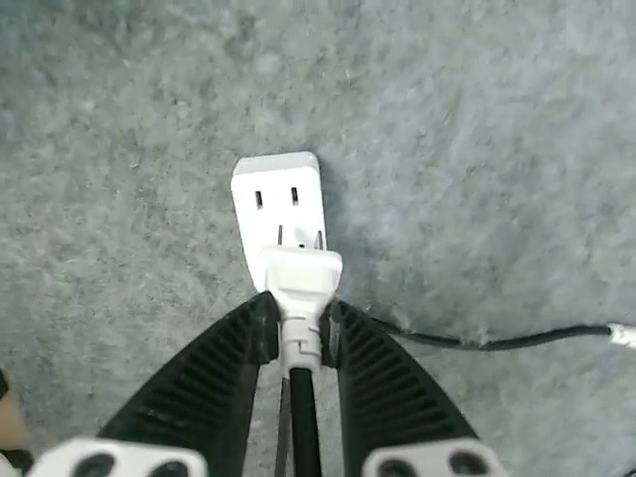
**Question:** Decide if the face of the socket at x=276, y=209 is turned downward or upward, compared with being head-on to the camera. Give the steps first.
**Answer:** Normal (right, down, forward): [-0.04, 0.40, -0.92]
Result: downward

